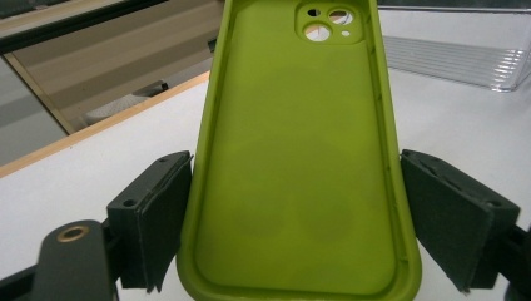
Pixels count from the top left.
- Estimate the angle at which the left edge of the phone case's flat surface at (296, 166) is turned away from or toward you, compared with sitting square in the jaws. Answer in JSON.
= {"direction": "away", "degrees": 2}
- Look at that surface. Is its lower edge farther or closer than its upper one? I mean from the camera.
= closer
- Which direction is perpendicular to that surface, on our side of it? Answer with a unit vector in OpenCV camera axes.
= x=-0.04, y=-0.44, z=-0.90
